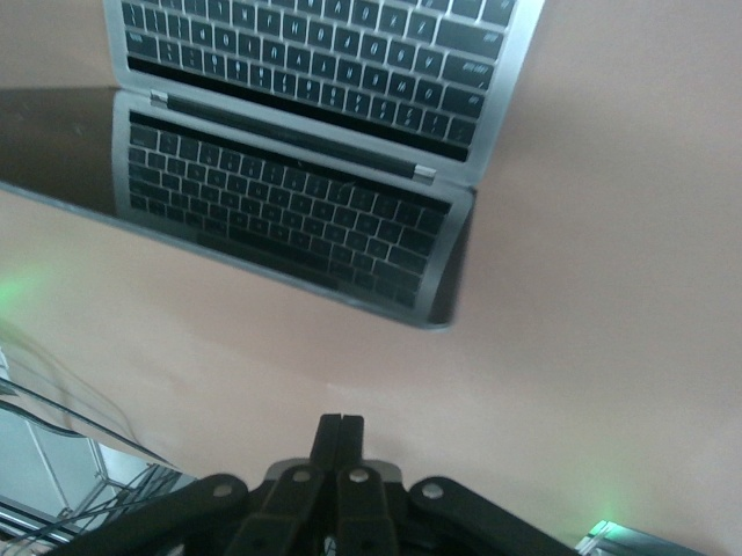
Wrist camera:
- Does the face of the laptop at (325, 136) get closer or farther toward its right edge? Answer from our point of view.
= closer
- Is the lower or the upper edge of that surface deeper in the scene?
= lower
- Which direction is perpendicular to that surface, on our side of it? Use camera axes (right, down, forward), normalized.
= [-0.28, 0.50, -0.82]
